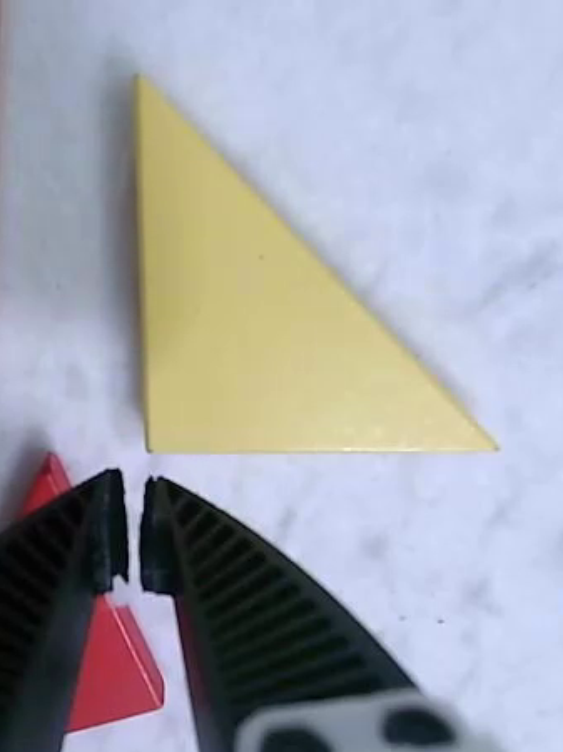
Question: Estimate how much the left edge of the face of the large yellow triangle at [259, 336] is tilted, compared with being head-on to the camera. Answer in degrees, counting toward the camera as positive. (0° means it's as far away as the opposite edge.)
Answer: 6

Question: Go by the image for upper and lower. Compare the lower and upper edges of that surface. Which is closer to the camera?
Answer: Upper.

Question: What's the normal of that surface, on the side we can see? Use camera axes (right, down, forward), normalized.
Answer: (0.13, 0.32, -0.94)

